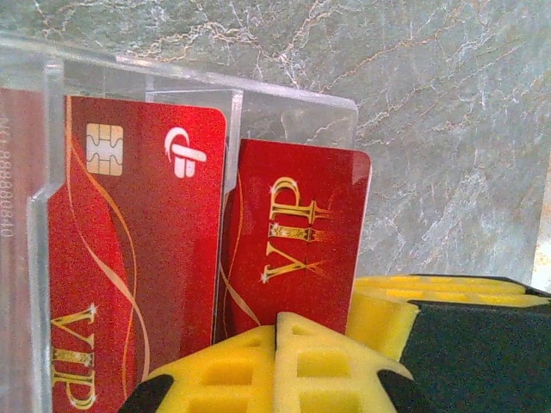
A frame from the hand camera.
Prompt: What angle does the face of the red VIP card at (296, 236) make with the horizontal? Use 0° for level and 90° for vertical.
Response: 33 degrees.

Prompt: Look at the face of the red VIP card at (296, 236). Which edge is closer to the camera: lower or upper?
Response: Upper.

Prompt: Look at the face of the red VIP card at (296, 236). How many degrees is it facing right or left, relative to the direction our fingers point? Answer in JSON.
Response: {"direction": "right", "degrees": 5}

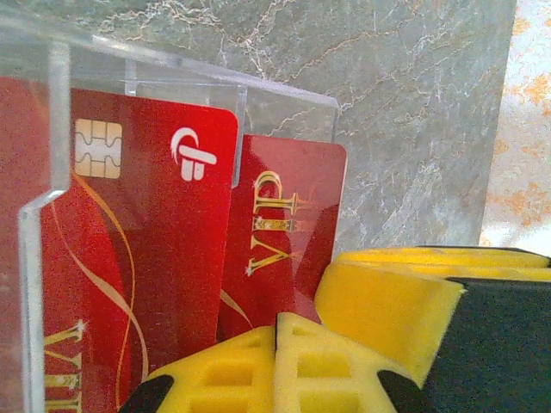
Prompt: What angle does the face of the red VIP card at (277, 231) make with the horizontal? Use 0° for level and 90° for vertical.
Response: 26 degrees.

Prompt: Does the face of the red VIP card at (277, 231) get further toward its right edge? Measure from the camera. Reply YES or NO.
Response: YES

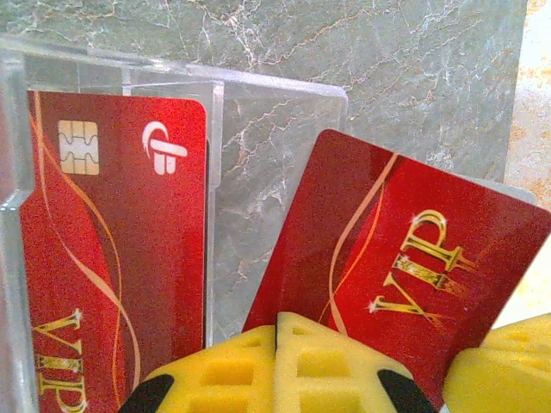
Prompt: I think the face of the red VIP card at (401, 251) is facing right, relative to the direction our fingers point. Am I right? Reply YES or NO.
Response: NO

